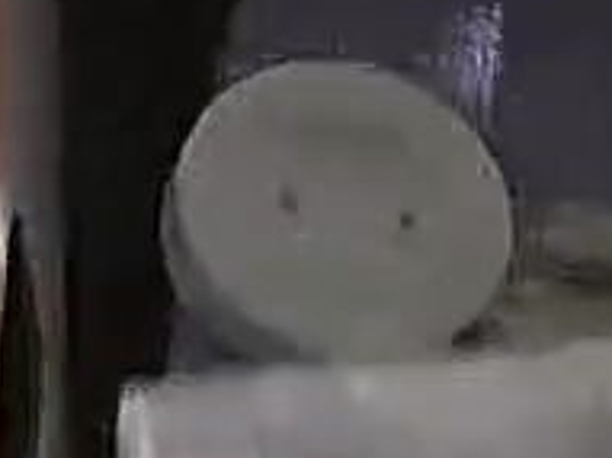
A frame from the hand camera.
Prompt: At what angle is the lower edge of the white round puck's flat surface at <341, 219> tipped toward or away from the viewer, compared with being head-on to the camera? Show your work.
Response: Normal (right, down, forward): x=0.08, y=-0.50, z=-0.86
Result: Toward by 30 degrees

